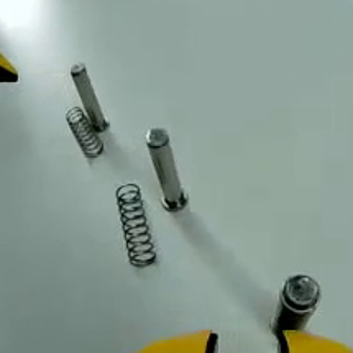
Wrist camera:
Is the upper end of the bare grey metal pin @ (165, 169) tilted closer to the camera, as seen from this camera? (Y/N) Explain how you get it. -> Ends: upper (154, 128); lower (178, 209)
Axis, lower to upper (right, down, forward): x=-0.16, y=-0.61, z=-0.78
Result: Y
